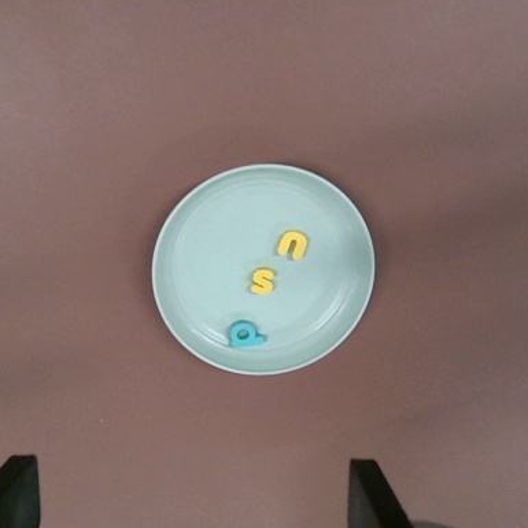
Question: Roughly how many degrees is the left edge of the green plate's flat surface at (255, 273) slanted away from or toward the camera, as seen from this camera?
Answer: 5 degrees toward the camera

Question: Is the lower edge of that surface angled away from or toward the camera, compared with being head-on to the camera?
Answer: away from the camera

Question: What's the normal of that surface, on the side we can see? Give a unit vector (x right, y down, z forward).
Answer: [0.10, 0.30, -0.95]

